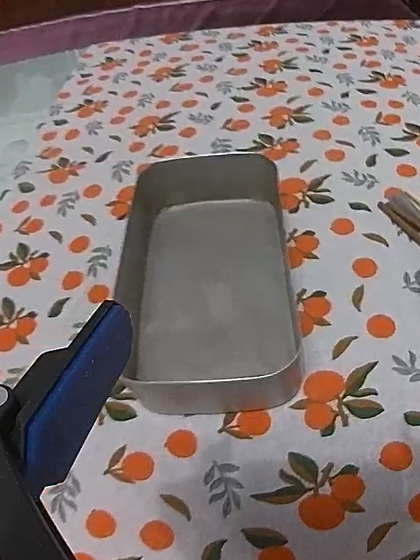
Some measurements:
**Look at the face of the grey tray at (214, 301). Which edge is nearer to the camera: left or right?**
right

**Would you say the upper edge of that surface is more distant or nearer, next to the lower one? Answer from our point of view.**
more distant

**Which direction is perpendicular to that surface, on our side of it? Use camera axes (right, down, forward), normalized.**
[-0.16, -0.58, -0.80]

